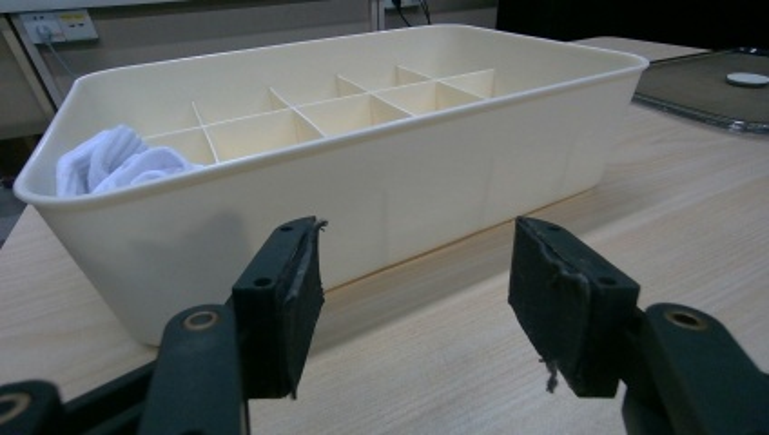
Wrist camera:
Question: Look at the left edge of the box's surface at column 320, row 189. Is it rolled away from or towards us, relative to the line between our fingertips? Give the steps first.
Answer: Normal (right, down, forward): (0.46, 0.55, -0.70)
Line between the fingertips: (1.00, 0.00, 0.00)
Result: towards

